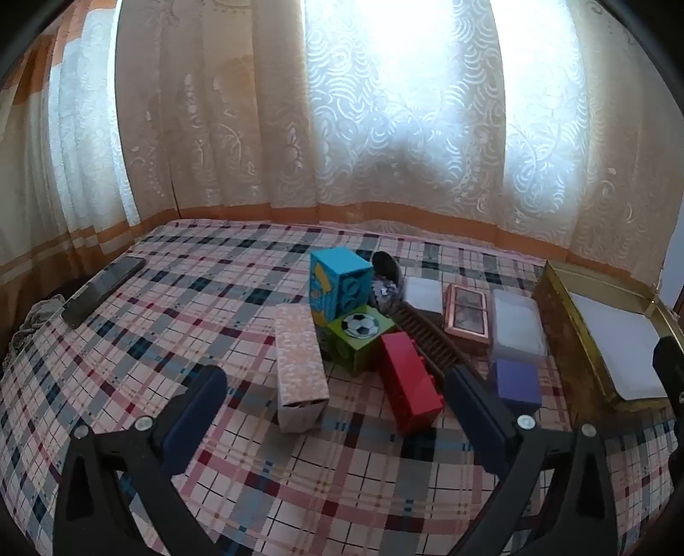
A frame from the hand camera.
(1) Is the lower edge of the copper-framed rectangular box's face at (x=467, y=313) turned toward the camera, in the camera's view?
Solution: Yes.
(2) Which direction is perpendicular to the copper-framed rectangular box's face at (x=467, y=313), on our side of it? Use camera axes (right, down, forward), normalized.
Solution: x=0.02, y=-0.83, z=-0.56
